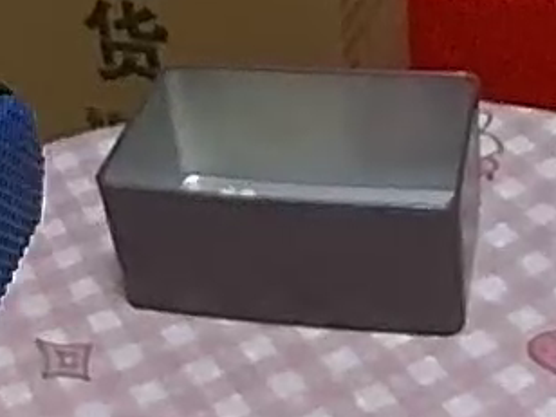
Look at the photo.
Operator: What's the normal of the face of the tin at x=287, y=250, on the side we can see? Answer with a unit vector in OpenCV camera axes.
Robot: (-0.22, 0.61, -0.76)
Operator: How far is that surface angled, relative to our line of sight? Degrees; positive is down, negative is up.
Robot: 41
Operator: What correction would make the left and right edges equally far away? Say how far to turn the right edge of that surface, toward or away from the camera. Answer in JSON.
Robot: {"turn": "away", "degrees": 16}
